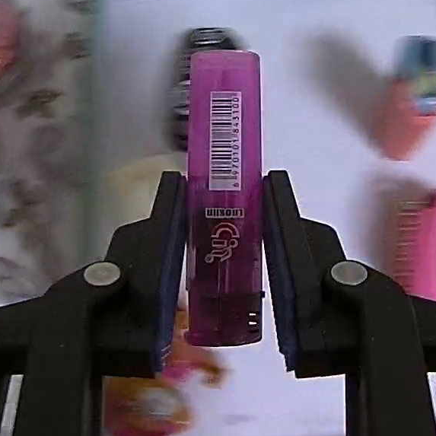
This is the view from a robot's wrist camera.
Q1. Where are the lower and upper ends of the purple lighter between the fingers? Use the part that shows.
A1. column 223, row 346 and column 225, row 50

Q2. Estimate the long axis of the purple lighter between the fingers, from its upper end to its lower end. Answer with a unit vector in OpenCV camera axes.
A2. (-0.01, 1.00, 0.04)

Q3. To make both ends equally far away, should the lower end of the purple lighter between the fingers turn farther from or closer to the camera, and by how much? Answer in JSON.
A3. {"turn": "none", "degrees": 0}

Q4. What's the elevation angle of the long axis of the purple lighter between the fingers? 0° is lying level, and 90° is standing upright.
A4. 11°.

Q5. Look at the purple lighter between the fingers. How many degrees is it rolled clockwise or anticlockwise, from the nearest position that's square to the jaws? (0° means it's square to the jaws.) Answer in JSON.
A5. {"direction": "clockwise", "degrees": 1}

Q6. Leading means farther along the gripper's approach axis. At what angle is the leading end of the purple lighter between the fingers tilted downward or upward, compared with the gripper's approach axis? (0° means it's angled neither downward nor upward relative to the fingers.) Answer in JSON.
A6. {"direction": "up", "degrees": 58}

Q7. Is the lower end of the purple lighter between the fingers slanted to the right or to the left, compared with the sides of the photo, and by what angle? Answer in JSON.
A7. {"direction": "left", "degrees": 1}

